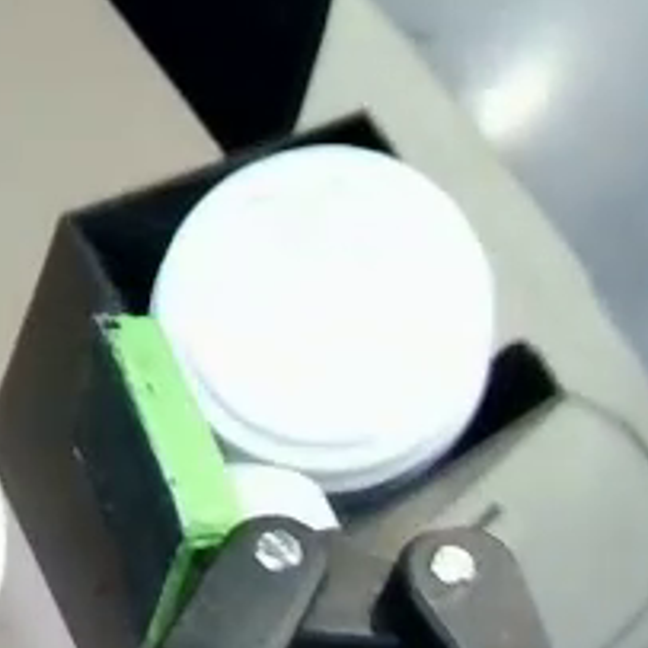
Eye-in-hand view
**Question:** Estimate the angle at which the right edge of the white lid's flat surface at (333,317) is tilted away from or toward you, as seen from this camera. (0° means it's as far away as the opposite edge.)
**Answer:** 7 degrees away

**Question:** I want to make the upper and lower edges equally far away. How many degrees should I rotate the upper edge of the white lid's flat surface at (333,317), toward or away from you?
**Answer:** turn it 20 degrees toward me

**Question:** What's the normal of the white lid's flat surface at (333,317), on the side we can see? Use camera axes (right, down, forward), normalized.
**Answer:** (0.11, -0.33, -0.94)

